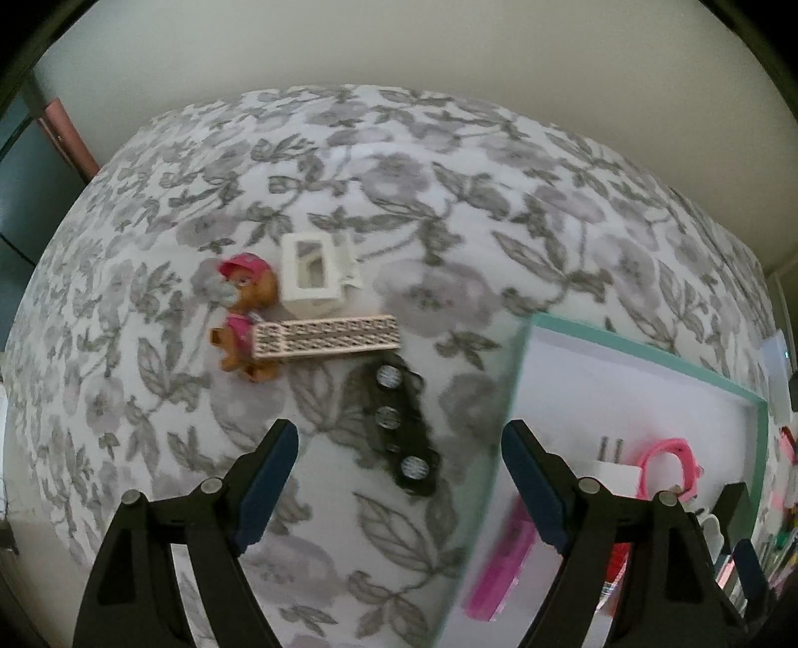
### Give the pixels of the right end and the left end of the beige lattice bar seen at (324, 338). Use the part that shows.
(399, 331) and (250, 344)

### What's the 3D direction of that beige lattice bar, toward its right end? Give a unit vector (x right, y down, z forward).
x=0.94, y=-0.07, z=0.33

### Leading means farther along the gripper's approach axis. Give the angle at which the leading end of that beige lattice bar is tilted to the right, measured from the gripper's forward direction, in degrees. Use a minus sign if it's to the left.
71

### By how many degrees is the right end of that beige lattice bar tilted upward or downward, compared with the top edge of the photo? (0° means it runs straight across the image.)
5 degrees up

